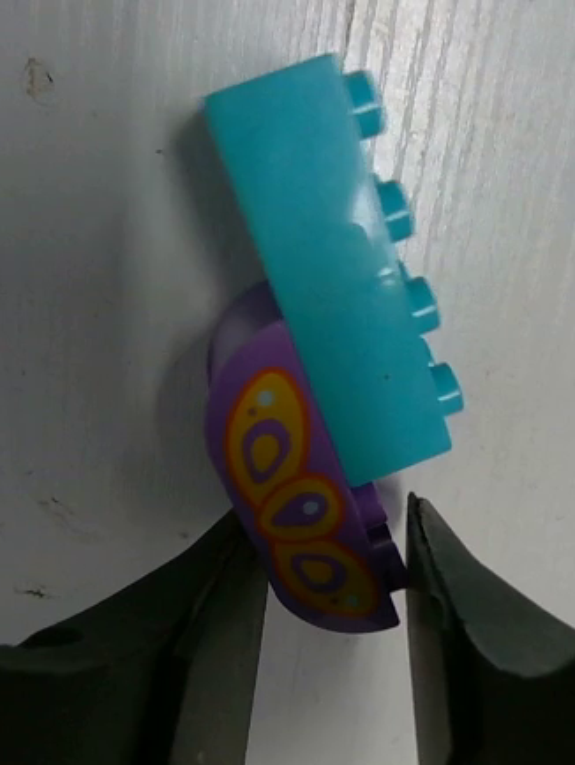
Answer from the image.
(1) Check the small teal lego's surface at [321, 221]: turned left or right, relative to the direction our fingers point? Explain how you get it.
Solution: Normal (right, down, forward): [0.04, 0.19, -0.98]
Fingers: [0.08, -0.73, 0.68]
Result: right
